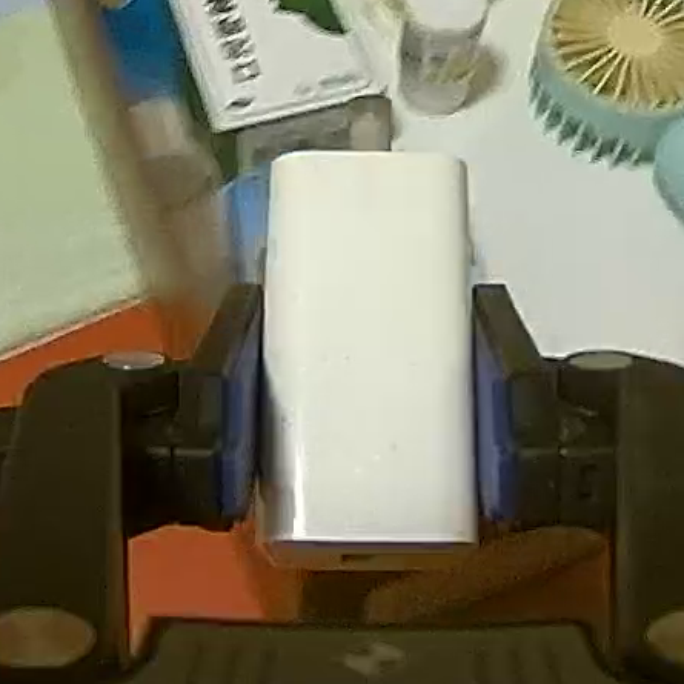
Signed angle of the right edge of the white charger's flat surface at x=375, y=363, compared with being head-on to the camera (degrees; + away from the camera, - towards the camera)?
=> -1
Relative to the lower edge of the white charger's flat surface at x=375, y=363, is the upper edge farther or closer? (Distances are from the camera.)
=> farther
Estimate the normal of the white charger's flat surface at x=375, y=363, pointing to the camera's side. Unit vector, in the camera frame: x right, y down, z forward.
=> (-0.05, -0.26, -0.96)
